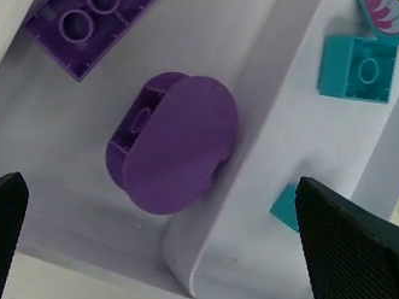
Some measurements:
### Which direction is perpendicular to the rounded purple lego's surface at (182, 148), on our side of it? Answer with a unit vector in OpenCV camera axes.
(0.36, 0.21, -0.91)

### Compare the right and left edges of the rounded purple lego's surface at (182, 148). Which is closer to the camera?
left

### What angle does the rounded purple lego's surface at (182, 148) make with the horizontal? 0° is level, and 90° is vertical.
2°

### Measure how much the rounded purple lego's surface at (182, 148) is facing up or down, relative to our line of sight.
down by 13°

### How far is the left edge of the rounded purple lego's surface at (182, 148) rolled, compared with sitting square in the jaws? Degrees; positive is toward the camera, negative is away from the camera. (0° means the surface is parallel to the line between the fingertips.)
19

